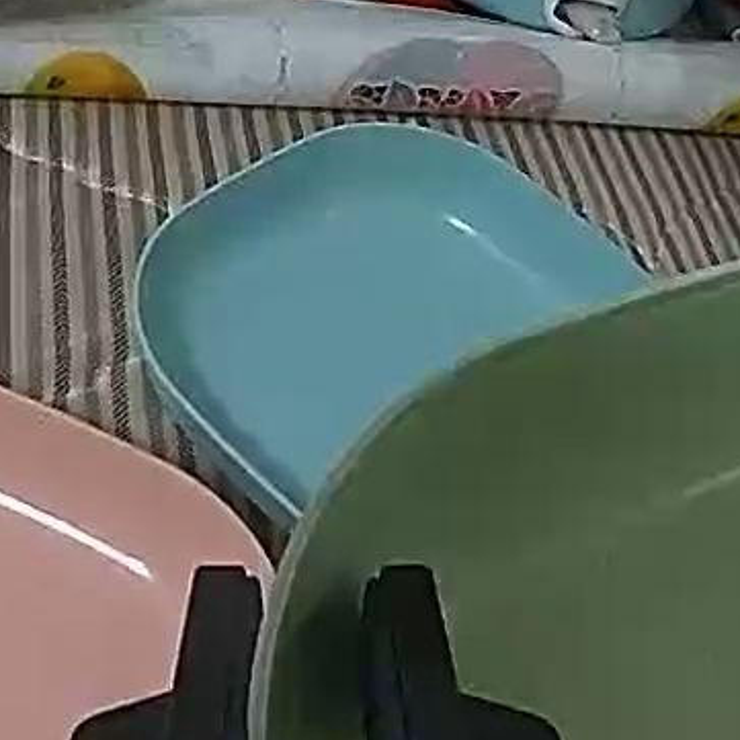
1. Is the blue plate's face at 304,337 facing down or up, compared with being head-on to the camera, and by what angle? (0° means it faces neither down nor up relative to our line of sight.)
35° up
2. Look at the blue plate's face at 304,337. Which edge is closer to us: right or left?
left
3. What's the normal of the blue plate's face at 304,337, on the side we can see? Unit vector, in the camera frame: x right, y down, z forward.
(0.28, -0.54, -0.80)
